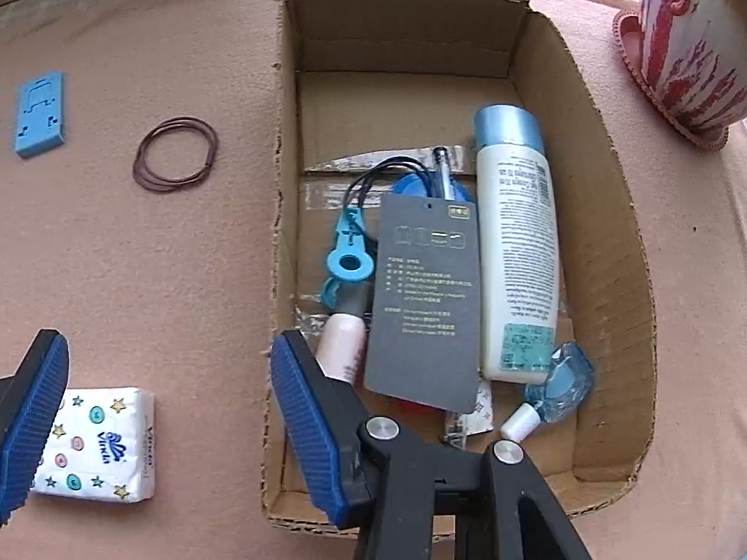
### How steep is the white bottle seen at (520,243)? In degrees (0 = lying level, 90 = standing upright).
1 deg

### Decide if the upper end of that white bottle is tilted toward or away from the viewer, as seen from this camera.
Away

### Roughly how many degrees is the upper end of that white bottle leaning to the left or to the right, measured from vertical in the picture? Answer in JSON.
{"direction": "left", "degrees": 3}

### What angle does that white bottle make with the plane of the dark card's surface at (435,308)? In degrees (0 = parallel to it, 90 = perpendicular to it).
5 deg

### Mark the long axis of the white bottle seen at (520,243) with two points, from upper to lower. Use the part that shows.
(503,103) and (516,383)

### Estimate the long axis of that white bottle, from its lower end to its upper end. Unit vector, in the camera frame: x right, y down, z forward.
[0.10, -0.94, 0.32]

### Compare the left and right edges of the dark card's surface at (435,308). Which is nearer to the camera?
Left

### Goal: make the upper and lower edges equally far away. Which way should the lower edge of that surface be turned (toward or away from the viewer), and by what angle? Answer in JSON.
{"turn": "away", "degrees": 20}

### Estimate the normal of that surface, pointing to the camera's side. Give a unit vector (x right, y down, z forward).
[0.10, -0.39, -0.91]

